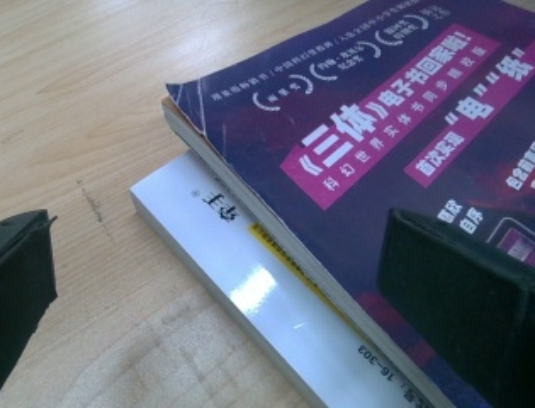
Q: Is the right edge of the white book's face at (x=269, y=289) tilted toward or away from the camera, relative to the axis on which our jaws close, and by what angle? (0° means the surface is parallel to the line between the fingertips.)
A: 6 degrees toward
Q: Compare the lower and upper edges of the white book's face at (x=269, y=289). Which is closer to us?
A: lower
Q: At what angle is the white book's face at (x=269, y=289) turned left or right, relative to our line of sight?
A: 7 degrees right
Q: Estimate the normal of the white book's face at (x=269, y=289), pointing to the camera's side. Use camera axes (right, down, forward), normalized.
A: x=0.10, y=-0.53, z=-0.84
